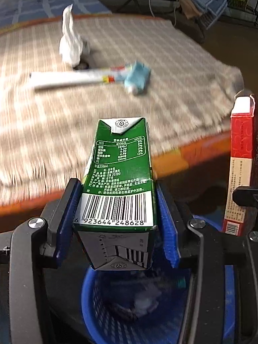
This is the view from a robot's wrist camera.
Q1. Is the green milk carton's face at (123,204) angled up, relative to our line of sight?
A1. Yes

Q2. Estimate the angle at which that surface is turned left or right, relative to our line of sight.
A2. Left by 5 degrees

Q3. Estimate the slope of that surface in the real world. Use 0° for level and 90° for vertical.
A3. 19 degrees

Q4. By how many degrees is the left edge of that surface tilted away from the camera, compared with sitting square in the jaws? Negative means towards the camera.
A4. 6

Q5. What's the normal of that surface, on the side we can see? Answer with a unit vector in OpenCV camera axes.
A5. [-0.05, -0.68, -0.73]

